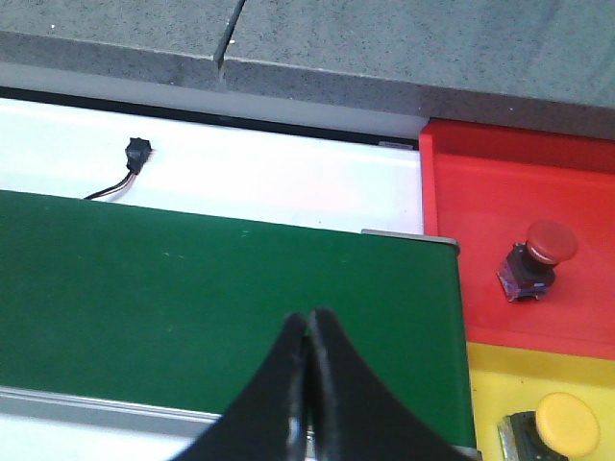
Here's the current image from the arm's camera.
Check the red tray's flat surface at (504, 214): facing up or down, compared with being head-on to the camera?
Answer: Up.
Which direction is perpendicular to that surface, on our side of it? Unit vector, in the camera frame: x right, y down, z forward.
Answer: [0.05, -0.59, -0.81]
